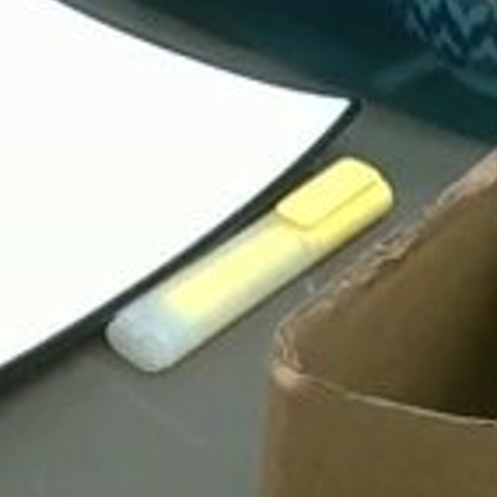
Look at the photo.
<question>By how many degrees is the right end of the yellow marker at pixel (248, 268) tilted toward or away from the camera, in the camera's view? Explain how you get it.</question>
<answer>Ends: right (382, 176); left (120, 357)
Axis, left to right (right, down, forward): (0.66, -0.44, 0.60)
Result: 37 degrees away from the camera</answer>
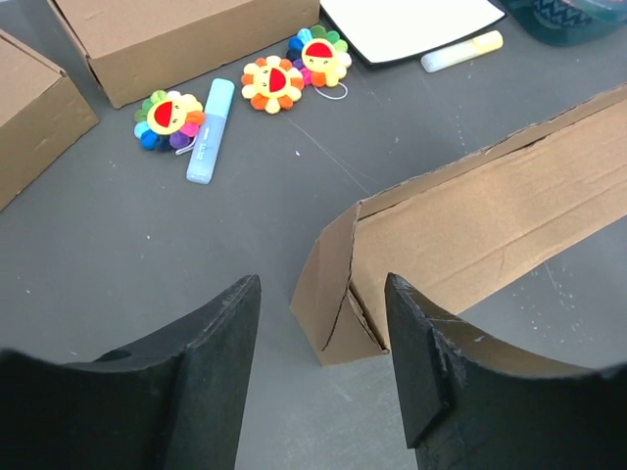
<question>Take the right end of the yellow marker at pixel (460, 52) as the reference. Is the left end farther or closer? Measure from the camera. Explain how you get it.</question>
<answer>Ends: left (422, 66); right (502, 37)
Axis, right to left (right, down, forward): (-0.90, 0.40, -0.19)
Result: closer</answer>
